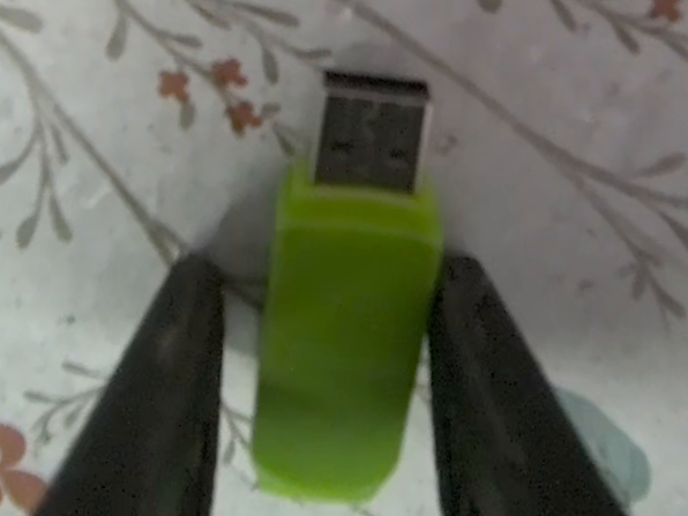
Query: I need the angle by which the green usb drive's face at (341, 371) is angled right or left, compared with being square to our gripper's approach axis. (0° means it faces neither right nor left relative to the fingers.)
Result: 0 deg
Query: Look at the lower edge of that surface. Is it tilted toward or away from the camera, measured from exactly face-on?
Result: away from the camera
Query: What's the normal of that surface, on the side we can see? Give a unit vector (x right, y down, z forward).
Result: x=0.01, y=0.68, z=-0.73
